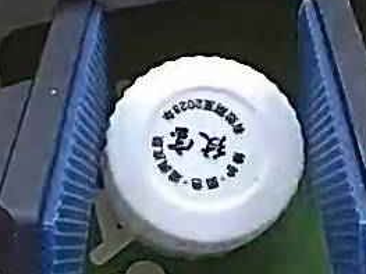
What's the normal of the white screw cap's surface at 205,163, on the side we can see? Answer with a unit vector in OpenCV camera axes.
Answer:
x=0.11, y=-0.21, z=-0.97
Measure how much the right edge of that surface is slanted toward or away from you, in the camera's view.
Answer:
8 degrees away from me.
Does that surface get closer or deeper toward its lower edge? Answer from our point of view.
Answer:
Closer.
